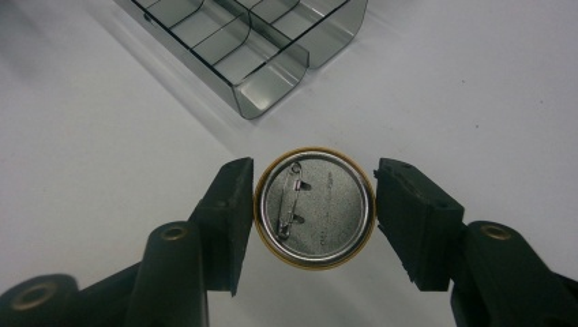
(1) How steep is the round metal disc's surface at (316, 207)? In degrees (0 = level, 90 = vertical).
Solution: 10 degrees
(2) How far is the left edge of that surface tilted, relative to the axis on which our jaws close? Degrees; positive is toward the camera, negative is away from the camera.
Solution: -1
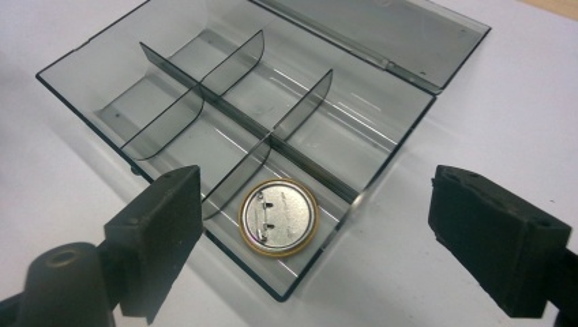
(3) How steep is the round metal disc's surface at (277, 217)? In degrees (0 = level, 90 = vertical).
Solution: 2 degrees
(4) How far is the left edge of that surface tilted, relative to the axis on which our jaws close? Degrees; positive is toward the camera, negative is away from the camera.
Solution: -3
